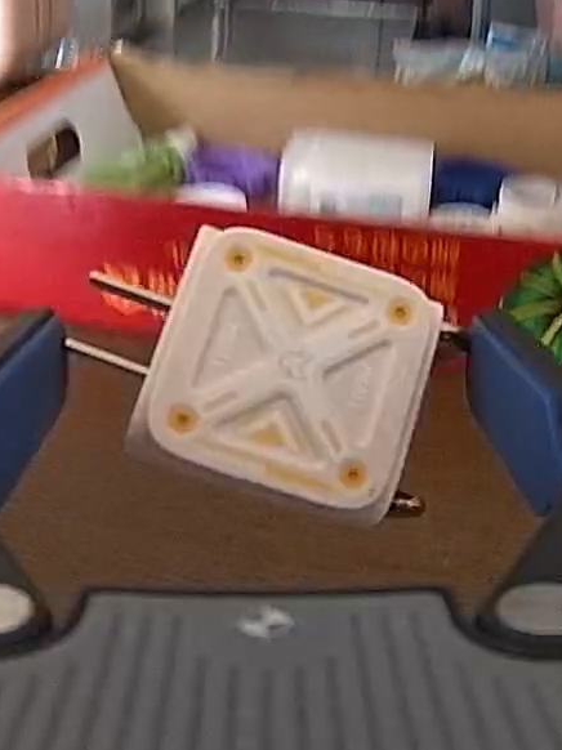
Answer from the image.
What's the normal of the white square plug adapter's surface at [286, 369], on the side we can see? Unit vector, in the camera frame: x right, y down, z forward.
x=0.06, y=-0.40, z=-0.91

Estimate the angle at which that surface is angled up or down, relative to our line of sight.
24 degrees up

